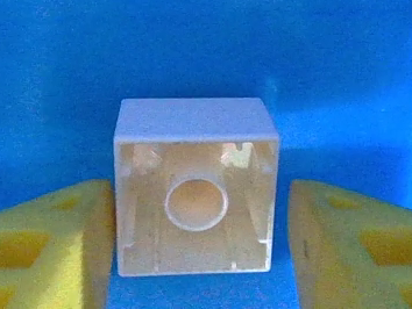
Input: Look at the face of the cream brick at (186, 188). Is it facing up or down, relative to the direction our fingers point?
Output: Up
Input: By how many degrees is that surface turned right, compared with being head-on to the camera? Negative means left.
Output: 1
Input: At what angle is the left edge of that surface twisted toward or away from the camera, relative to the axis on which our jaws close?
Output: 2° toward
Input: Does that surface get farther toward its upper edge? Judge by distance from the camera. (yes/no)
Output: No
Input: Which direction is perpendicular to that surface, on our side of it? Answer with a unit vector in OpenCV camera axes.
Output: [0.05, 0.49, -0.87]
